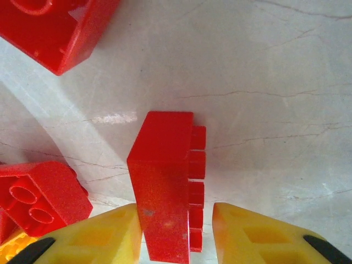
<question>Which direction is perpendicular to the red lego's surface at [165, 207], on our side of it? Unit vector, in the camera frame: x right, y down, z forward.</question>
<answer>x=-0.11, y=0.56, z=-0.82</answer>
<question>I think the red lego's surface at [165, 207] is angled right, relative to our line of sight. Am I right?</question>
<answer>no</answer>
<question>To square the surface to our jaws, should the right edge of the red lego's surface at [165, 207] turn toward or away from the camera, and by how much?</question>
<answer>turn it 7 deg away from the camera</answer>
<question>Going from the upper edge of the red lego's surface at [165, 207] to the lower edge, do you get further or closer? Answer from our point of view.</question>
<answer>further</answer>
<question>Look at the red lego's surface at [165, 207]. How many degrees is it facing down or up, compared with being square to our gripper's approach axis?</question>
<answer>8 deg down</answer>
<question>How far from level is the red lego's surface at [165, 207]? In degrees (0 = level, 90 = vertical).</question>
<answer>0 deg</answer>
